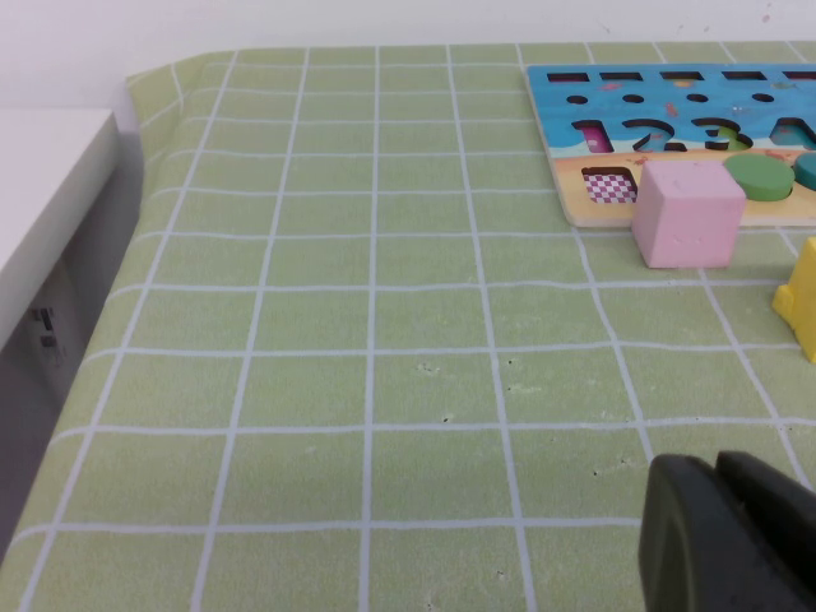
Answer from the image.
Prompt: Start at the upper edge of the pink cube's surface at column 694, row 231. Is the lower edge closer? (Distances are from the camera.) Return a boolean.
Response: false

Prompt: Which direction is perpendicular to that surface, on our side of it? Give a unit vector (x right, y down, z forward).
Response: [0.02, 0.58, -0.81]

